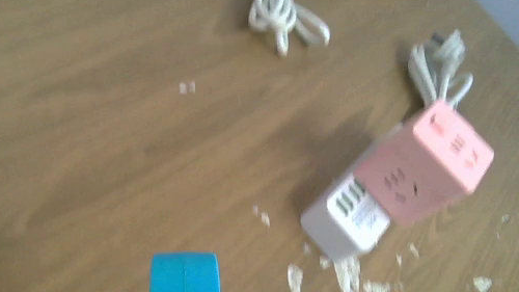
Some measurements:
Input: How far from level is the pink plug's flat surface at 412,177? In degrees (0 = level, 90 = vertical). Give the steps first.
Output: Normal (right, down, forward): (-0.54, 0.41, -0.73)
Up: (0.52, -0.53, -0.67)
Result: 89°
